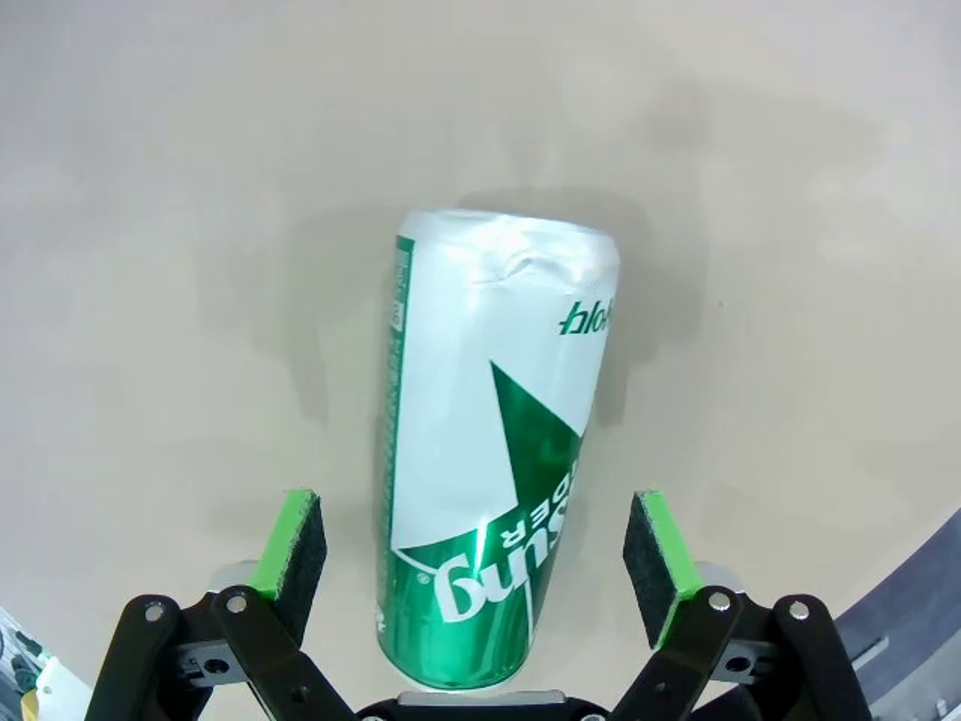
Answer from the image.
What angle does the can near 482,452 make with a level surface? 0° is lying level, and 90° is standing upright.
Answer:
1 degree
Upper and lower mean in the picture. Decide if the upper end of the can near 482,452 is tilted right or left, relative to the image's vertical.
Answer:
right
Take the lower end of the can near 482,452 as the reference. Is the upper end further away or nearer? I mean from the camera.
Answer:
nearer
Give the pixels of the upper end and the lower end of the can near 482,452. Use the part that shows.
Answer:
515,215 and 448,689
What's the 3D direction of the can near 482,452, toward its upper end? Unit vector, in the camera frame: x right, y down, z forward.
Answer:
x=0.12, y=-0.95, z=-0.29
